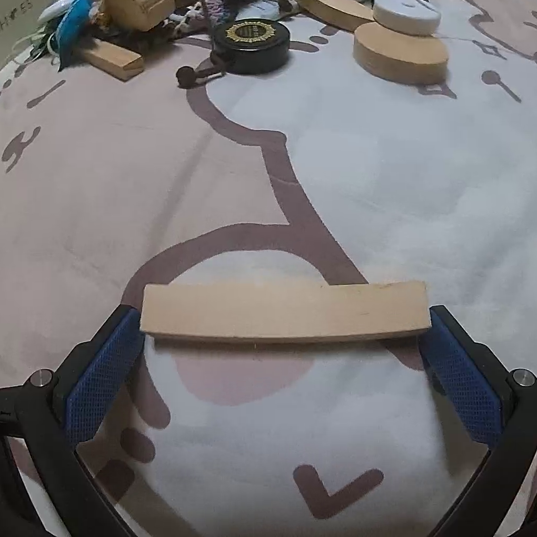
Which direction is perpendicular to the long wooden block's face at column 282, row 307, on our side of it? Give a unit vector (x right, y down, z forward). x=-0.06, y=-0.34, z=-0.94
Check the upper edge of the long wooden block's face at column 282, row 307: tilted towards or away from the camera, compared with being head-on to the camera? Away.
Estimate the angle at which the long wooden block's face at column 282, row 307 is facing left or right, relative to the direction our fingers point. Left by 2 degrees.
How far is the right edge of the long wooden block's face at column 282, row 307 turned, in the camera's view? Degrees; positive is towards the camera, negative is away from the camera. 1
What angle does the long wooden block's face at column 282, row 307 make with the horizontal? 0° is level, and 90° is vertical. 1 degree.
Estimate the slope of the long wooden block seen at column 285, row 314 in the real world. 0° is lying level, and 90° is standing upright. 1 degree.
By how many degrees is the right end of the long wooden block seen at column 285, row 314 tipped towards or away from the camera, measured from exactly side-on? Towards by 1 degree.
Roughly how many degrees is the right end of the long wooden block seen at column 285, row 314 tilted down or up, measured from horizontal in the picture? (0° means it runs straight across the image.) Down by 1 degree.
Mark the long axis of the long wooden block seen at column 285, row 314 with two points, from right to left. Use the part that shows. column 429, row 309 and column 141, row 306
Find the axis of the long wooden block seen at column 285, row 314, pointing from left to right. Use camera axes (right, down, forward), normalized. x=1.00, y=0.02, z=-0.07
